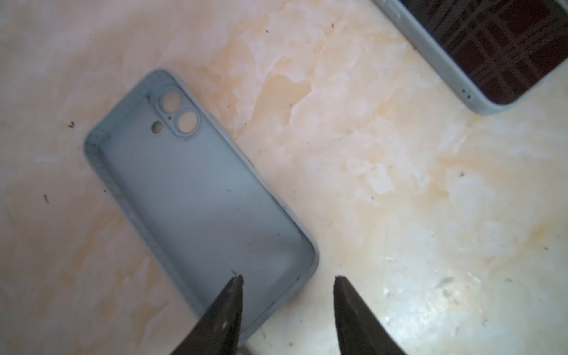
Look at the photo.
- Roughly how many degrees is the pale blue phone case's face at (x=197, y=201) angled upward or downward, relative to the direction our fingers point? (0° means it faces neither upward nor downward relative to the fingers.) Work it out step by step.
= Normal (right, down, forward): (-0.08, -0.11, -0.99)
Fingers: (0.01, -0.46, 0.89)
Result: 34° upward
